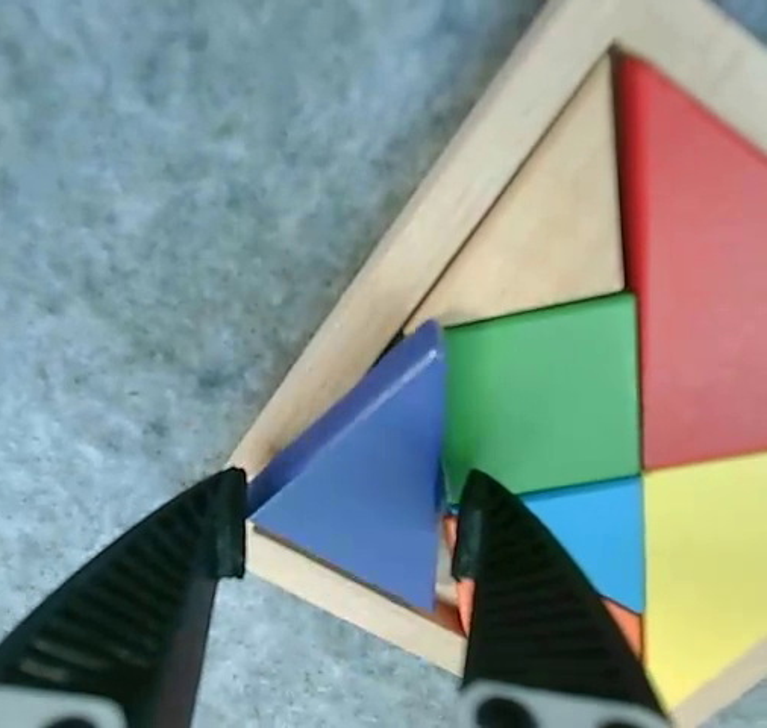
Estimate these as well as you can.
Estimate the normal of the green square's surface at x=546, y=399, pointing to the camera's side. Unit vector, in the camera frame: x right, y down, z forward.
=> [0.09, 0.43, -0.90]
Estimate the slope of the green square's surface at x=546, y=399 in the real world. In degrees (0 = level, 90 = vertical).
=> 2°.
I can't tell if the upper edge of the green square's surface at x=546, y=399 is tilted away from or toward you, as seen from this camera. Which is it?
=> Toward me.
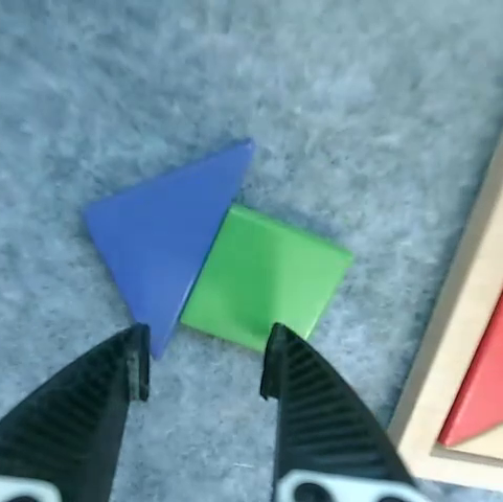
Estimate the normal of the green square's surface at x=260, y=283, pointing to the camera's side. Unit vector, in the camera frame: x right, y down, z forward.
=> [0.11, 0.32, -0.94]
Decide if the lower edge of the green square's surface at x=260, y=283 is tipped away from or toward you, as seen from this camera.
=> Away from me.
